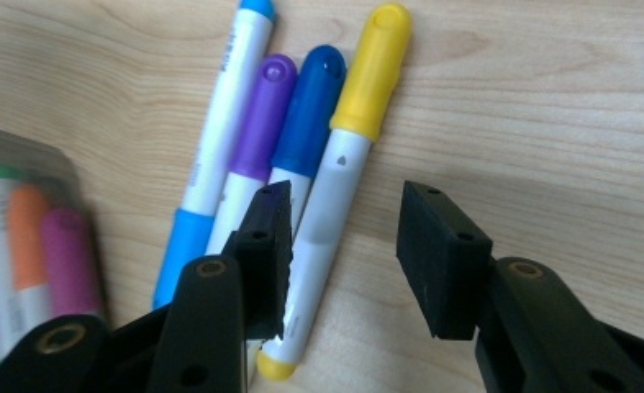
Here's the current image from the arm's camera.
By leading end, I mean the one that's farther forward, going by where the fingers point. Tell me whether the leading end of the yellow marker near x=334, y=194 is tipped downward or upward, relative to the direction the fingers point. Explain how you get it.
Ends: upper x=392, y=2; lower x=277, y=381
Axis, lower to upper (right, down, forward): (0.29, -0.96, -0.02)
Fingers: (-0.03, -0.31, 0.95)
Result: up
